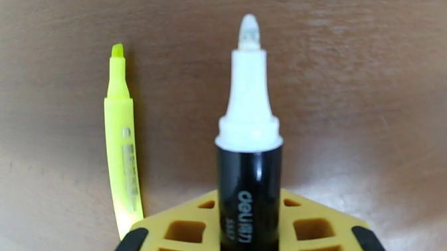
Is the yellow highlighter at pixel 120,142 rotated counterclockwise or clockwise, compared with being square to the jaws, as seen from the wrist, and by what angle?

Counterclockwise by 2 degrees

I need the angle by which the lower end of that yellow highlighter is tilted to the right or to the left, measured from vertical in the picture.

To the right by 4 degrees

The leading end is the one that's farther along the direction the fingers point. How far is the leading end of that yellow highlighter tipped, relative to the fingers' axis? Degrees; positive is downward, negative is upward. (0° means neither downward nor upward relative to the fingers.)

-55

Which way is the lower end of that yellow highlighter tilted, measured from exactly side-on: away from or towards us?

Away from us

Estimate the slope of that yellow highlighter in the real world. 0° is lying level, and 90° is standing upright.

3 degrees

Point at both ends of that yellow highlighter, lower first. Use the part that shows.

133,238 and 120,43

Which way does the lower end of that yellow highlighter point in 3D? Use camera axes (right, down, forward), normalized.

x=0.02, y=0.99, z=0.10

